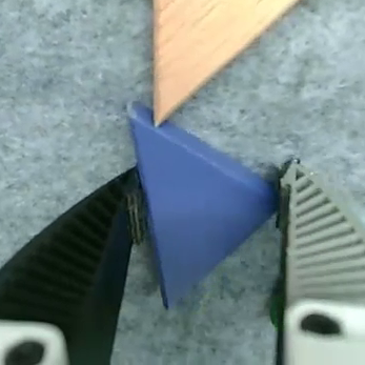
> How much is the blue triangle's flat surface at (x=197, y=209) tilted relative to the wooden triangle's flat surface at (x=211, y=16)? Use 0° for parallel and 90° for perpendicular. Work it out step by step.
Normal (right, down, forward): [0.01, 0.54, -0.84]
Other normal: [-0.01, 0.58, -0.81]
Result: 3 deg.
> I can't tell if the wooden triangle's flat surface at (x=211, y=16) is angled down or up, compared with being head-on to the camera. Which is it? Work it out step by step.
Normal (right, down, forward): [-0.01, 0.58, -0.81]
Result: Down.
